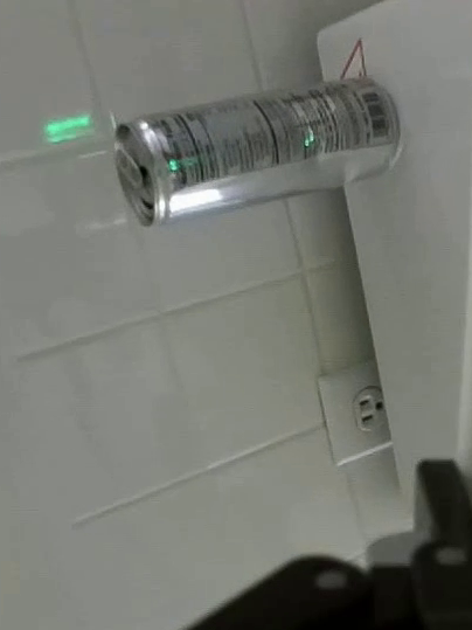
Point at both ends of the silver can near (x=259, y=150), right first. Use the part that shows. (x=398, y=120) and (x=119, y=179)
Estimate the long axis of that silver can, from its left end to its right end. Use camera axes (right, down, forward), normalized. (0.89, -0.27, 0.36)
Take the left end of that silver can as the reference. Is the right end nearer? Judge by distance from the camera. No
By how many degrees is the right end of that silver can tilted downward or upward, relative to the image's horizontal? Up by 12°
